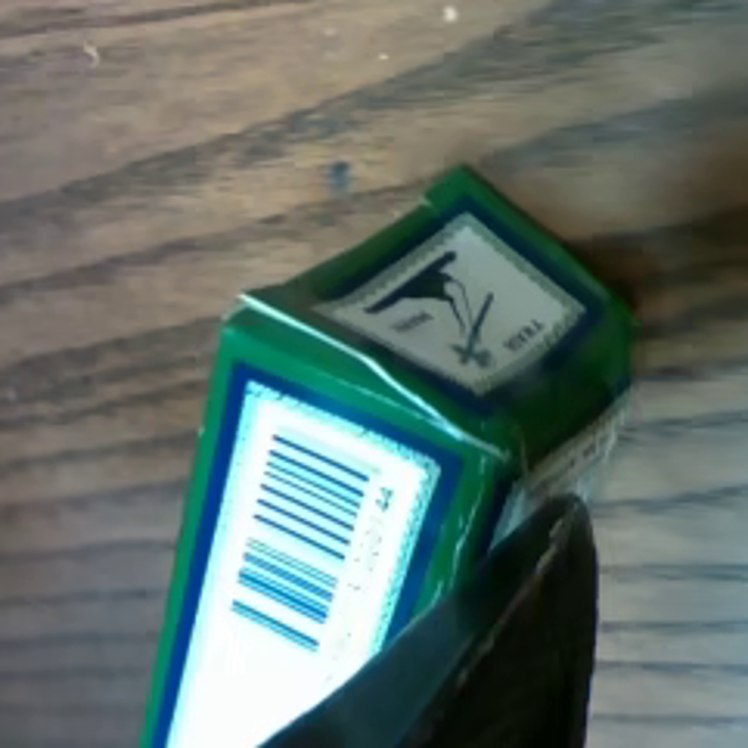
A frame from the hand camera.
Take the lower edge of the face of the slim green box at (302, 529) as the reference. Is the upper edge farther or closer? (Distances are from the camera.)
closer
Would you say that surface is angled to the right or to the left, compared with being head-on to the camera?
left
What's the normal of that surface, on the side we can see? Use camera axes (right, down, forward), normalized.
(-0.58, 0.37, -0.73)
